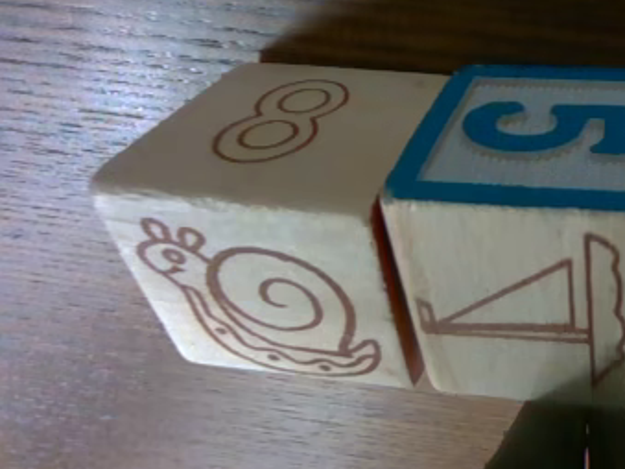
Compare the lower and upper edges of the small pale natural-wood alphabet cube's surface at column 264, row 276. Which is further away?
The lower edge
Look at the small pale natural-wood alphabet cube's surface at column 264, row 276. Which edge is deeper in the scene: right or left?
The left edge
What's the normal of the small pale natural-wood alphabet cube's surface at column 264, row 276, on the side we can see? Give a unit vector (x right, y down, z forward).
x=-0.44, y=0.63, z=-0.64
